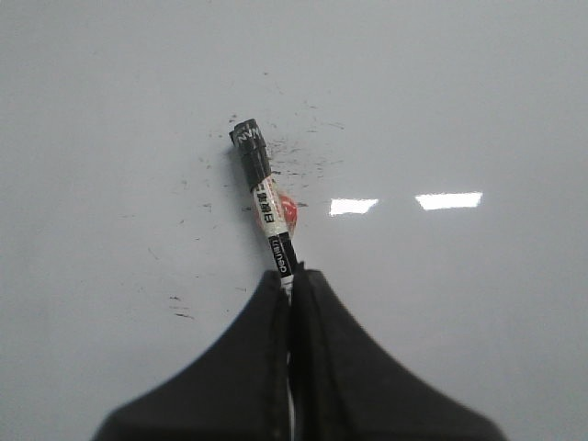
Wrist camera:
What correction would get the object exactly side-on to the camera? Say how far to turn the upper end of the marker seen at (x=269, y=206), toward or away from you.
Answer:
turn it 6° toward me
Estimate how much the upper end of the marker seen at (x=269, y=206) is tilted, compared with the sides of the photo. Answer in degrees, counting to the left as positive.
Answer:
18
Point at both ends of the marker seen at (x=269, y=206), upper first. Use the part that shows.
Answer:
(x=241, y=122) and (x=296, y=291)
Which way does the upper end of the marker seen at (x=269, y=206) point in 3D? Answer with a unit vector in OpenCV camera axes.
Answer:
x=-0.31, y=-0.95, z=0.05
